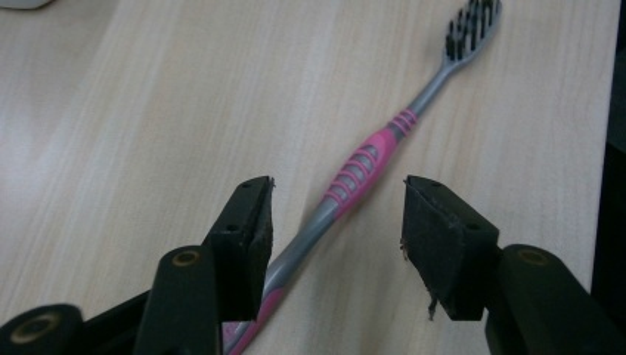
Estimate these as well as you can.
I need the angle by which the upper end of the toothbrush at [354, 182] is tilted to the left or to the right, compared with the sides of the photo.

38 degrees right.

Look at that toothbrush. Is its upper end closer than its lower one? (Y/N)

N

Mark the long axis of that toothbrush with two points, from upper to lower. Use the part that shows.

[498, 0] and [222, 348]

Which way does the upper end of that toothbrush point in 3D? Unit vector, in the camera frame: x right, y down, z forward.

[0.63, -0.77, 0.08]

